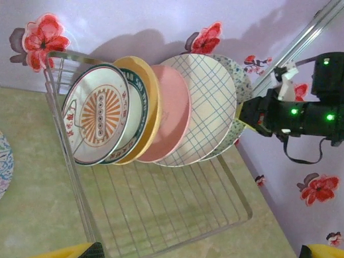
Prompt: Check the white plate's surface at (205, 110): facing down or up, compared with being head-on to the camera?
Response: up

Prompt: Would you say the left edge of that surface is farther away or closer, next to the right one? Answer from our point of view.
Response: farther away

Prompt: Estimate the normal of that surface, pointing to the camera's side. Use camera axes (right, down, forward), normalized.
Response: [-0.47, -0.29, -0.83]

